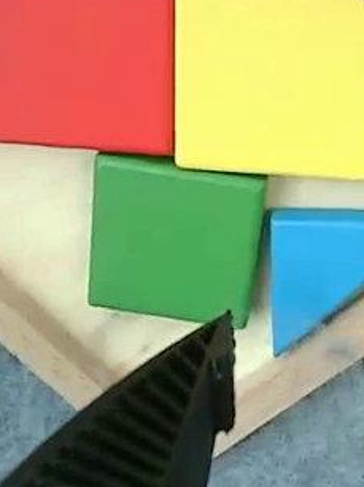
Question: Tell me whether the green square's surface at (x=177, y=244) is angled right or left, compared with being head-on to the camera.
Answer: left

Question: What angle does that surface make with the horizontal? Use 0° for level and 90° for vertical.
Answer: 1 deg

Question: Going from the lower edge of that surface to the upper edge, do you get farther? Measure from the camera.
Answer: nope

